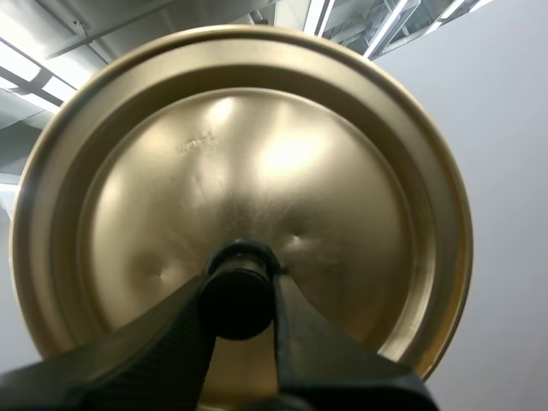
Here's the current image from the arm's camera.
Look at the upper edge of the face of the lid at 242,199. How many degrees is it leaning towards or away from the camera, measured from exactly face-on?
0 degrees.
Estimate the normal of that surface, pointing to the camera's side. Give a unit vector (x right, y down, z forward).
[0.01, 0.03, -1.00]
